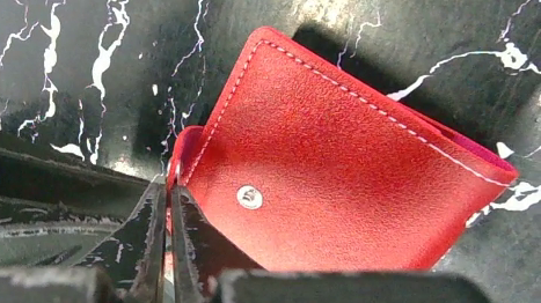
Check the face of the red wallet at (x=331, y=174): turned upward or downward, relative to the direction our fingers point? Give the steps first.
Normal (right, down, forward): [-0.36, 0.34, -0.87]
Fingers: [-0.13, -0.78, 0.61]
Result: upward

